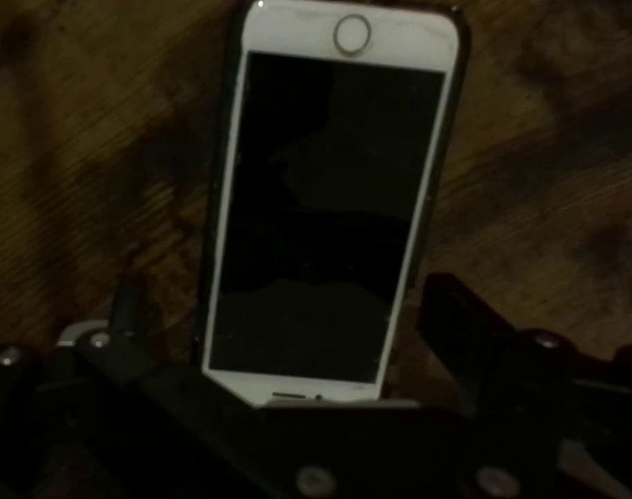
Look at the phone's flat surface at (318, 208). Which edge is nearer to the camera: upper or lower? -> upper
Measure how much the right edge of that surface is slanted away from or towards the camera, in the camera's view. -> 16 degrees away
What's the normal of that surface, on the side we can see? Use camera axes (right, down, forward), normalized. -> x=0.26, y=0.30, z=-0.92
